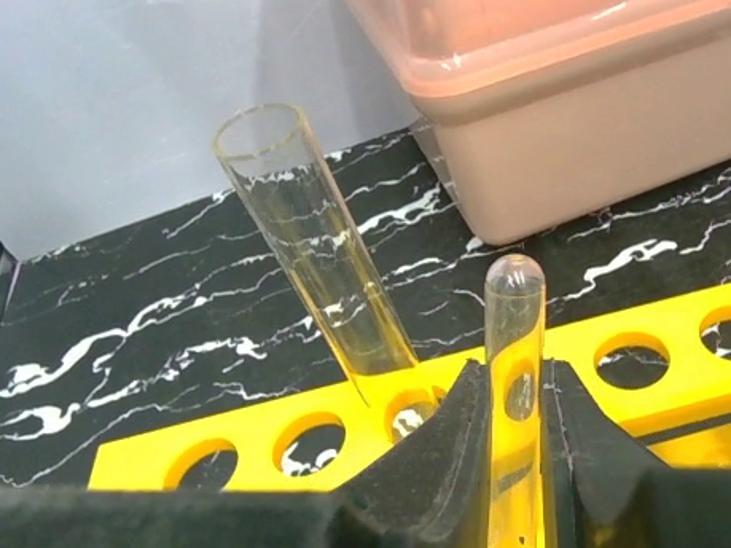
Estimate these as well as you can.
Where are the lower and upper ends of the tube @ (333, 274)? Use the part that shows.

(413, 429) and (248, 109)

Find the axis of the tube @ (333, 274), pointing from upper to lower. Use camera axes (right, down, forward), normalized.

(0.30, 0.66, 0.69)

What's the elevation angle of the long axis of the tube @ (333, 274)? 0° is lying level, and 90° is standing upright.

85 deg.

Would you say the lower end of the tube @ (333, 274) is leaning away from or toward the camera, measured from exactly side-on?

Away.

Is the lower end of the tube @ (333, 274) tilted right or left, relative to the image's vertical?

Right.

